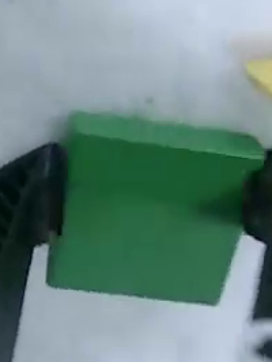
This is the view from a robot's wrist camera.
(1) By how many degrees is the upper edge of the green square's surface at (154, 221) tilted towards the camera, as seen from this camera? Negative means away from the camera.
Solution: 40
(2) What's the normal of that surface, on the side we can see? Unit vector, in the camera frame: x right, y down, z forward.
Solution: x=-0.01, y=0.60, z=-0.80
